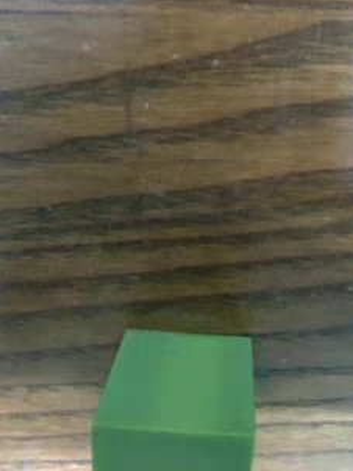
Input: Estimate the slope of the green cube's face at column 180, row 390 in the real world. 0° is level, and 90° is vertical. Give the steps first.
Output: Normal (right, down, forward): x=0.02, y=-0.90, z=-0.43
Up: x=-0.11, y=0.39, z=-0.92
Result: 88°
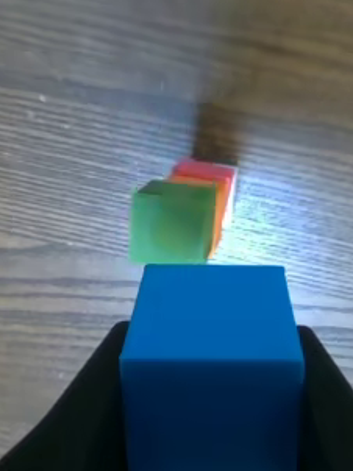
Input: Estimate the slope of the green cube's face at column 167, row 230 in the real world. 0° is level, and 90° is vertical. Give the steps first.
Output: Normal (right, down, forward): x=-0.19, y=0.17, z=-0.97
Up: x=-0.17, y=0.26, z=-0.95
Result: 5°
